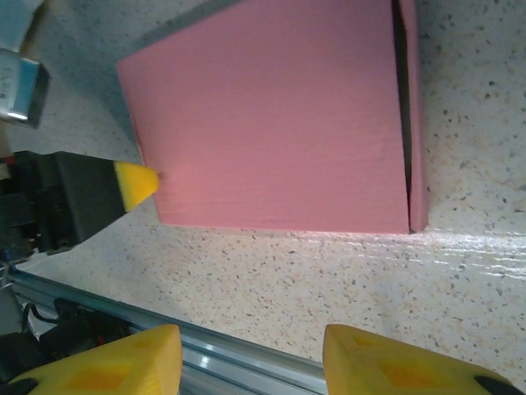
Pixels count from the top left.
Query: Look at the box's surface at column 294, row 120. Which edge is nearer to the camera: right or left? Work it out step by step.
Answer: Normal (right, down, forward): [-0.53, 0.29, -0.79]
Result: The right edge
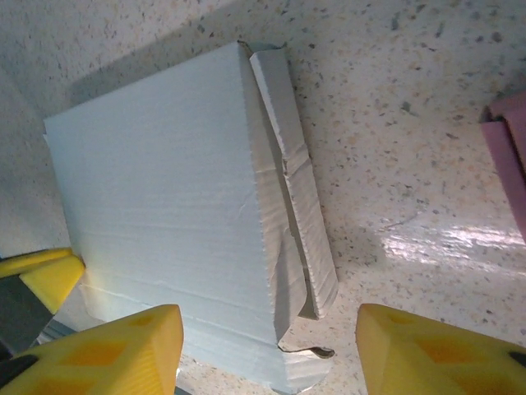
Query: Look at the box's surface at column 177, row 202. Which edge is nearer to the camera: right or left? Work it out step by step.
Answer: Normal (right, down, forward): [-0.57, 0.21, -0.79]
Result: The right edge
